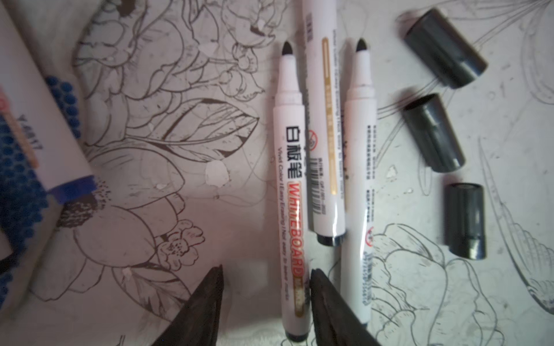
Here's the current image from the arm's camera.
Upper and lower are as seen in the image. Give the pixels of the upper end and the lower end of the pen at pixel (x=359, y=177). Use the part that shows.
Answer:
(x=360, y=39) and (x=357, y=321)
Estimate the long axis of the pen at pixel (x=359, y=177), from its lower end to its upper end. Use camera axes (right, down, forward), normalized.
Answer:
x=-0.02, y=-0.99, z=-0.11
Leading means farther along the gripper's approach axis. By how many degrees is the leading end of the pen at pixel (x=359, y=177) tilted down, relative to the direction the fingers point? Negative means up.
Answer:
-69
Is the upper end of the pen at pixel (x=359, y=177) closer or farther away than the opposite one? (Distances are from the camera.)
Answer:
Closer.
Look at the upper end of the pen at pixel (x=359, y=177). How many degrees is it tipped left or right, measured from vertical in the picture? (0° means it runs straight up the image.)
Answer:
1° right.
